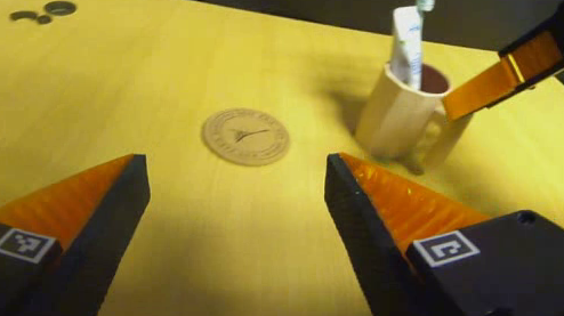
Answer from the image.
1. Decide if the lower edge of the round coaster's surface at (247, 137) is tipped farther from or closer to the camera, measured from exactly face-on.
Closer
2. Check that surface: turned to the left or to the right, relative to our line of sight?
Right
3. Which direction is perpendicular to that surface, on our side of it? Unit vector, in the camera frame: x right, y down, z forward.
(0.25, -0.62, -0.74)
